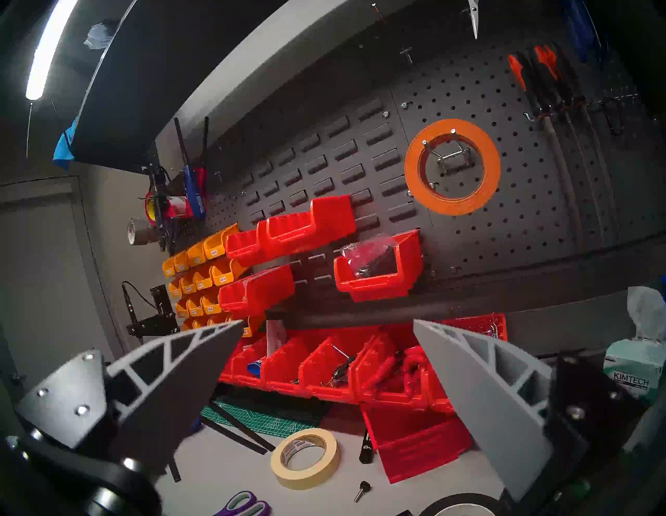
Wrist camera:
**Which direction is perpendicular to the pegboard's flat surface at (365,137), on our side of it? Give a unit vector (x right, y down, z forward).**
[-0.50, 0.20, -0.84]

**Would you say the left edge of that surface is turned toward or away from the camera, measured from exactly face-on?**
away from the camera

